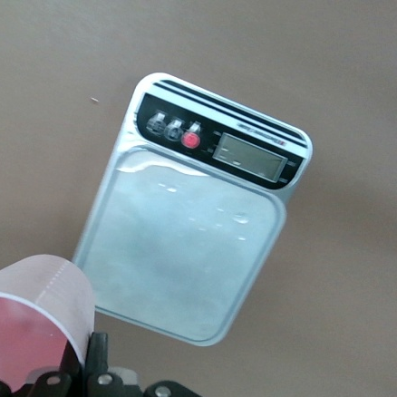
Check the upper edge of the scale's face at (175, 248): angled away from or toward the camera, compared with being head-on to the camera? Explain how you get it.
Normal (right, down, forward): x=0.17, y=0.24, z=-0.96
Result: toward
